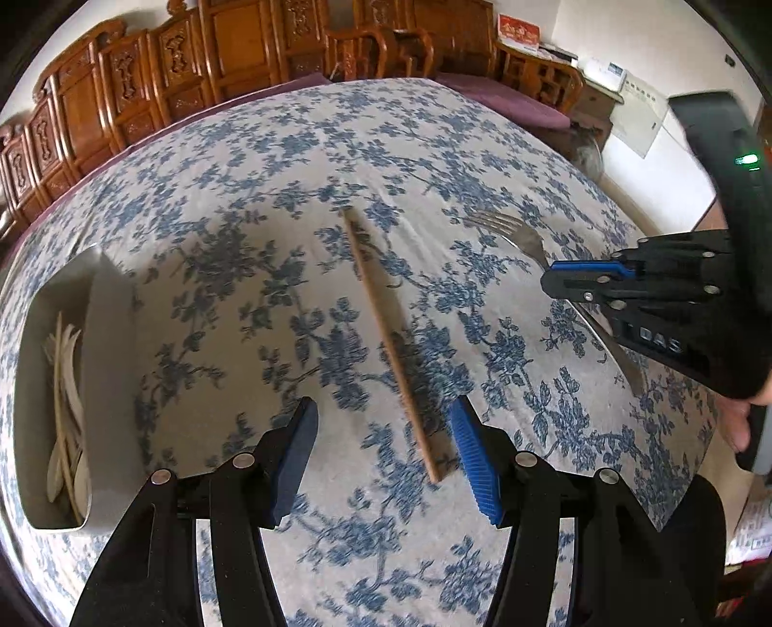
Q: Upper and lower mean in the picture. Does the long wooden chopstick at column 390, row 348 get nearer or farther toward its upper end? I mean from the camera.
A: farther
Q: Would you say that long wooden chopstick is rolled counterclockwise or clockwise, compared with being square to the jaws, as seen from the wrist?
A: counterclockwise
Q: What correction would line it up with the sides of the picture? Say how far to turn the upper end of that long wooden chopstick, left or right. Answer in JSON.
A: {"turn": "right", "degrees": 19}
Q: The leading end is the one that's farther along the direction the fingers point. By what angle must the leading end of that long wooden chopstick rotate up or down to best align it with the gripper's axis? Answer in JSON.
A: {"turn": "down", "degrees": 46}
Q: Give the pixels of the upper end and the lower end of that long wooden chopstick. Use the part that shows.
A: column 343, row 214 and column 437, row 483
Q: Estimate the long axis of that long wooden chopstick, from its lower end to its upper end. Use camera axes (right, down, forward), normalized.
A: [-0.30, -0.82, 0.49]
